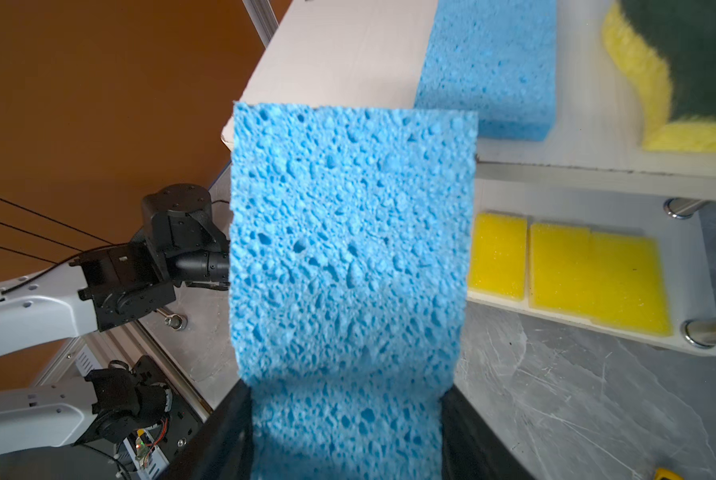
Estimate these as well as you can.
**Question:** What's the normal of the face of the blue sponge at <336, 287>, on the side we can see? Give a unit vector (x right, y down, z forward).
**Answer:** [0.01, 0.07, -1.00]

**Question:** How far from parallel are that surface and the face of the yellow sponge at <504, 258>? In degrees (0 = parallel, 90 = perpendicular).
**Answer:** 31 degrees

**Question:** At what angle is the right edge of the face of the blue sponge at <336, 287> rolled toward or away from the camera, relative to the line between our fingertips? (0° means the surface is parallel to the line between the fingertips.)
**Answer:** 2 degrees toward

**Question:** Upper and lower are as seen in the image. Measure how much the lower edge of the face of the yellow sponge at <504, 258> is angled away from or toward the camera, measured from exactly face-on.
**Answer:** 20 degrees toward

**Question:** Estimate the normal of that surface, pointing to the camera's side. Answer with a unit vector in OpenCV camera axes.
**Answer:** [-0.24, -0.38, -0.89]

